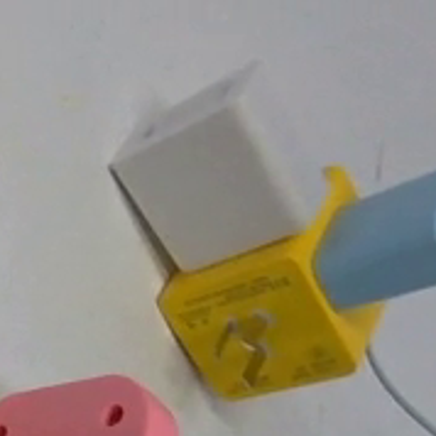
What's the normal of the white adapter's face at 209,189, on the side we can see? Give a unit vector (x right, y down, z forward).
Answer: x=-0.31, y=0.52, z=-0.80
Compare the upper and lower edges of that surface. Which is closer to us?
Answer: Upper.
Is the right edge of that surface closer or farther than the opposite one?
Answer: Closer.
